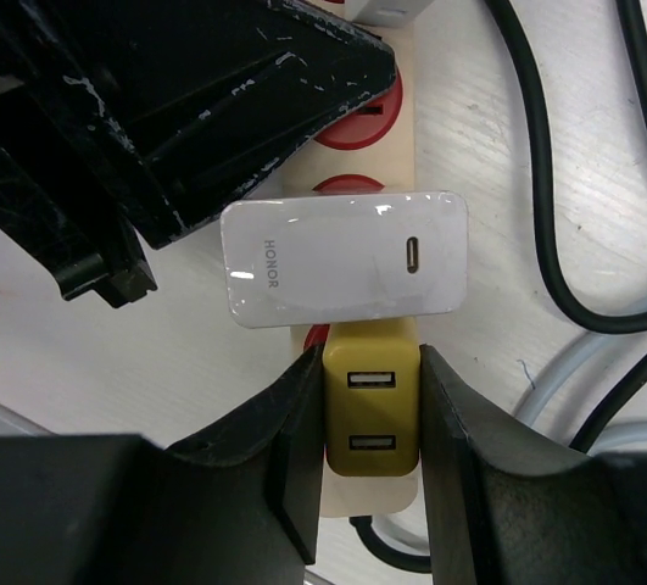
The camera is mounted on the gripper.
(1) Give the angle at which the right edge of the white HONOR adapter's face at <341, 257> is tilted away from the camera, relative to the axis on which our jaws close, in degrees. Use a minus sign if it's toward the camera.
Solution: 3
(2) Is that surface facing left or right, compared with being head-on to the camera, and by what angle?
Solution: left by 1°
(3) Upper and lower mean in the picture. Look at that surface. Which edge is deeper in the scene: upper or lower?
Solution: lower
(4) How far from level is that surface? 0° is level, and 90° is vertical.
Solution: 9°
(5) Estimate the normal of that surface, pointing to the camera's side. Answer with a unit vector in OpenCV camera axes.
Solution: x=-0.06, y=0.23, z=-0.97
